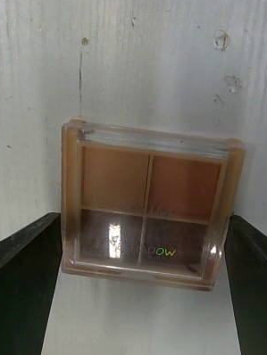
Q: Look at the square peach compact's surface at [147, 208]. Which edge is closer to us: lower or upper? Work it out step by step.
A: Normal (right, down, forward): (-0.05, 0.38, -0.93)
Result: Upper
